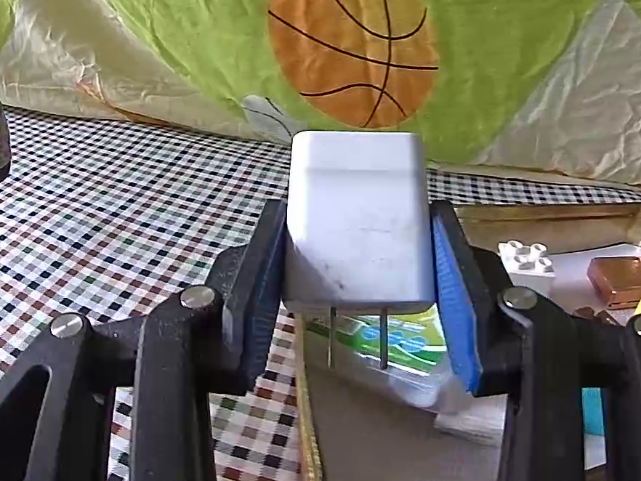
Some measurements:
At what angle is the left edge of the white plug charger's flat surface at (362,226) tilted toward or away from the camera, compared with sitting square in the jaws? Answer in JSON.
{"direction": "toward", "degrees": 1}

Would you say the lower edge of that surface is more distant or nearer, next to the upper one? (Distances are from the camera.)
nearer

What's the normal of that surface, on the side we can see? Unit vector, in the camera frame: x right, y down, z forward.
[-0.05, -0.27, -0.96]

